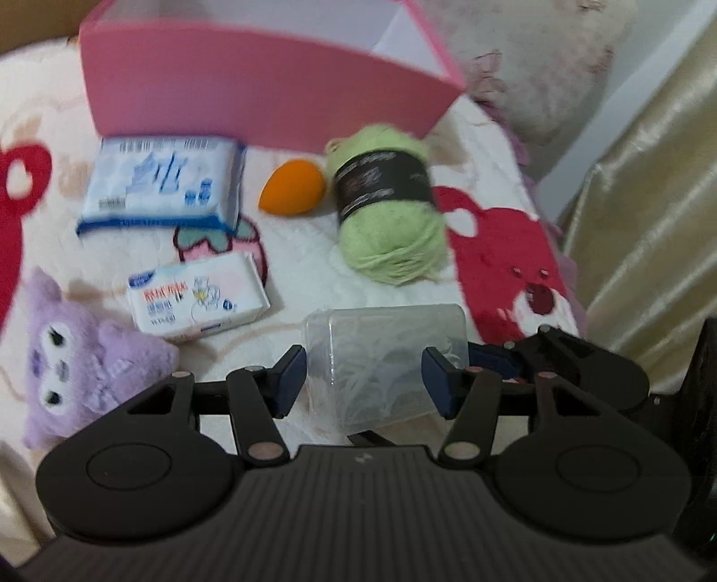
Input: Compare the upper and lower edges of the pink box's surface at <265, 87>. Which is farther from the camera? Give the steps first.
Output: Normal (right, down, forward): [0.13, 0.95, -0.29]
Result: Lower.
